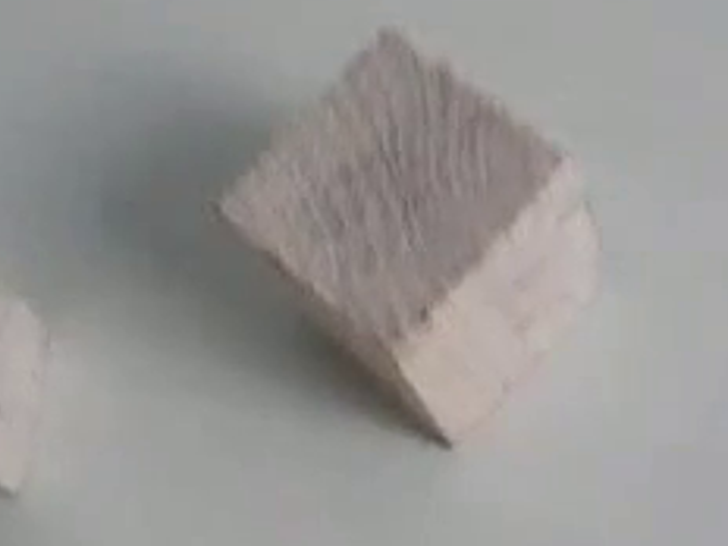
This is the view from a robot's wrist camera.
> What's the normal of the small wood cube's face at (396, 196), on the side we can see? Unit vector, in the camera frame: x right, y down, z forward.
(-0.32, -0.40, -0.86)
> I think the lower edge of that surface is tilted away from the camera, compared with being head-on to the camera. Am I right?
no
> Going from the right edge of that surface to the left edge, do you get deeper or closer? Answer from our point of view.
deeper
